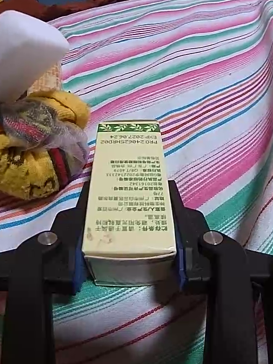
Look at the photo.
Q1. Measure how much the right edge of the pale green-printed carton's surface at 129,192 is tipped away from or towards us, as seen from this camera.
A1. Towards us by 2°

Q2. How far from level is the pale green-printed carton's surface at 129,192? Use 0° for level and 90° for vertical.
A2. 4°

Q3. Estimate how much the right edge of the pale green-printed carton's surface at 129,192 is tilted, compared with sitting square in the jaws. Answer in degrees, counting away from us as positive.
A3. -3

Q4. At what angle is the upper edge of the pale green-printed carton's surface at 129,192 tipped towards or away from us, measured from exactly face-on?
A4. Away from us by 37°

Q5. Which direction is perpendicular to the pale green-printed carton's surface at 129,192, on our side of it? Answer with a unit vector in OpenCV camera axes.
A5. x=-0.02, y=-0.64, z=-0.77

